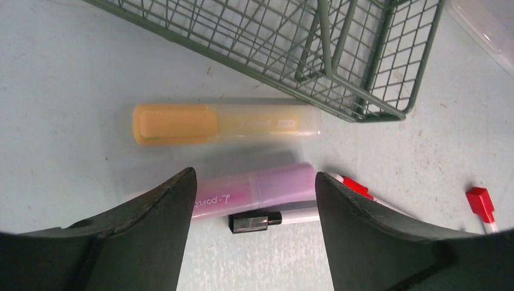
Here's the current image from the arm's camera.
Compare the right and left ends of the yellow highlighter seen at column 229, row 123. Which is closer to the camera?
the left end
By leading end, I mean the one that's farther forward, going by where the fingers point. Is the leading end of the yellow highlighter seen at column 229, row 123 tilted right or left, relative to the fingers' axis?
right
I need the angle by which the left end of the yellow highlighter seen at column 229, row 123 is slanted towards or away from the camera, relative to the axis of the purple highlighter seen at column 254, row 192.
towards the camera by 9 deg
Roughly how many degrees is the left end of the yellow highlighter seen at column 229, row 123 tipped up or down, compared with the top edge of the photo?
down by 1 deg
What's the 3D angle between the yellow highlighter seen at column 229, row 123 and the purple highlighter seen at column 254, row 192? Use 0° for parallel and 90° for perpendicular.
12 deg
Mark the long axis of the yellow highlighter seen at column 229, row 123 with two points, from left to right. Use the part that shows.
column 132, row 125 and column 320, row 121
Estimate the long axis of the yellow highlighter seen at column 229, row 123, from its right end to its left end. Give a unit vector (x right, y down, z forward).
(-0.93, 0.05, -0.37)
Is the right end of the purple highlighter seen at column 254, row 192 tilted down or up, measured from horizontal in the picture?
up
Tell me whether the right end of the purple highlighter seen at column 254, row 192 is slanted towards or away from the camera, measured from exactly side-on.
away from the camera
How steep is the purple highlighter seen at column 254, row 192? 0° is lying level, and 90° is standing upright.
6 deg
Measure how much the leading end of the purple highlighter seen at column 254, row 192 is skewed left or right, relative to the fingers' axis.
right by 75 deg
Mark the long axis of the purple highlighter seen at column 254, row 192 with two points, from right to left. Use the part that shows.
column 316, row 178 and column 190, row 205
